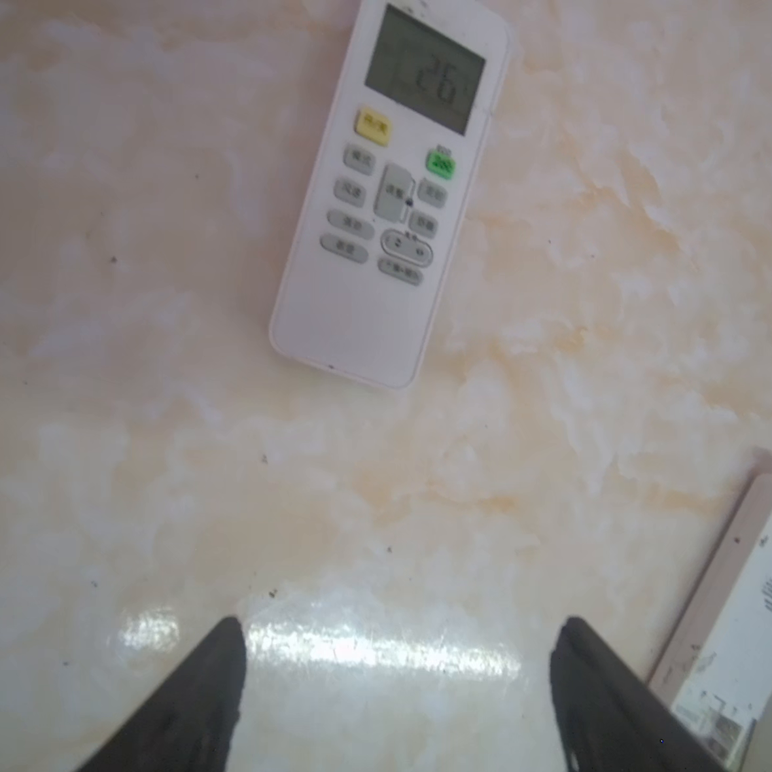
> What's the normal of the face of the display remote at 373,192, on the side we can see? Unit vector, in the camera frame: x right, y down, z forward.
[0.25, 0.08, -0.96]
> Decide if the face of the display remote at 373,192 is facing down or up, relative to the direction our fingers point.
up
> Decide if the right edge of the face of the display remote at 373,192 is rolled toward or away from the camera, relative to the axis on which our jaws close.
away from the camera
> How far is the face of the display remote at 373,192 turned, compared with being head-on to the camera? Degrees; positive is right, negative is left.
14
